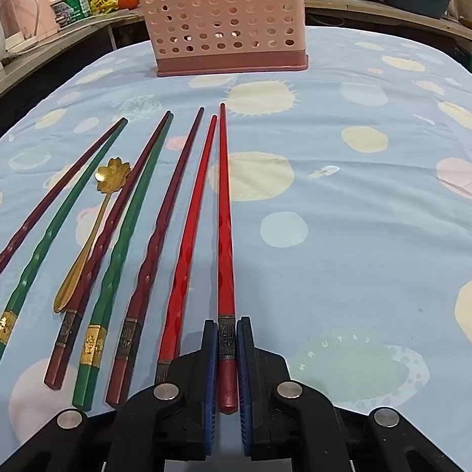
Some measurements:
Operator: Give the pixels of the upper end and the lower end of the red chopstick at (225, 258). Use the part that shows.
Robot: (222, 103) and (228, 413)
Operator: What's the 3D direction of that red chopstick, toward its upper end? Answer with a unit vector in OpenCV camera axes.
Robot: (-0.04, -0.74, 0.67)
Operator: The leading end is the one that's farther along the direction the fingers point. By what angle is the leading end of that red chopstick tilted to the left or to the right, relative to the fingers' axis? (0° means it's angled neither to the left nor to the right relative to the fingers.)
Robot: left by 2°
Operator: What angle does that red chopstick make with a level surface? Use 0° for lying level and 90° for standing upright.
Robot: 2°
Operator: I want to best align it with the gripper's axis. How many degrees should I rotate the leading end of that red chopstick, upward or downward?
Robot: turn it down by 36°
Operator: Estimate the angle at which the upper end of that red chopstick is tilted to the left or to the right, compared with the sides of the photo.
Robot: left by 1°
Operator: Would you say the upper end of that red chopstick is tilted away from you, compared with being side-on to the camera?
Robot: yep
